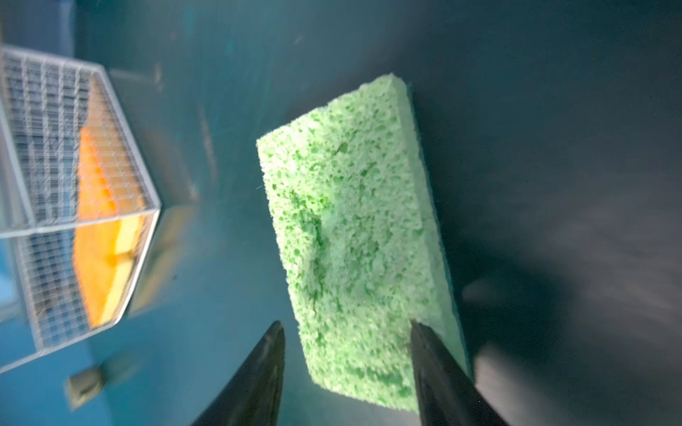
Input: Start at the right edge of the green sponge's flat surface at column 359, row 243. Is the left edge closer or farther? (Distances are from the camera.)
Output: farther
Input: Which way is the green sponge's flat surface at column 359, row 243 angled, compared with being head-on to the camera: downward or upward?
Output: downward
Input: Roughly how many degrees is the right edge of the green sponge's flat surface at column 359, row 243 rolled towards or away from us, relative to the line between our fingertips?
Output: towards us by 33°
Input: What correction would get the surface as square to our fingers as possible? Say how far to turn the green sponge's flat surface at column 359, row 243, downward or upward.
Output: turn it downward by 20°
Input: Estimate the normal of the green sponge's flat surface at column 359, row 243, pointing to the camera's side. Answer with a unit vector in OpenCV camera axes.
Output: x=-0.54, y=0.16, z=-0.83
